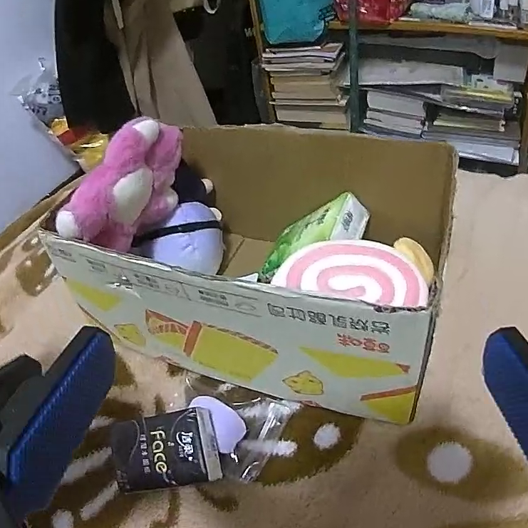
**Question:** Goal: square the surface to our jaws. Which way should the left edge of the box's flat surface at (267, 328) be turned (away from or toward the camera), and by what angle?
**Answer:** Turn it 18° toward the camera.

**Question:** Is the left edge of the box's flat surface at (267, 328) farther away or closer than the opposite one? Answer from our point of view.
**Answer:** Farther away.

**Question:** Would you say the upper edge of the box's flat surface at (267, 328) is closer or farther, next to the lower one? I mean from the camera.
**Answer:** Closer.

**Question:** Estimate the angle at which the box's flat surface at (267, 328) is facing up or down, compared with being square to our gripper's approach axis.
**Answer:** 25° down.

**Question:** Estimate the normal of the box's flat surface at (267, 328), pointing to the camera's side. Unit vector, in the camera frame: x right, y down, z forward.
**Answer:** [-0.37, 0.70, -0.61]

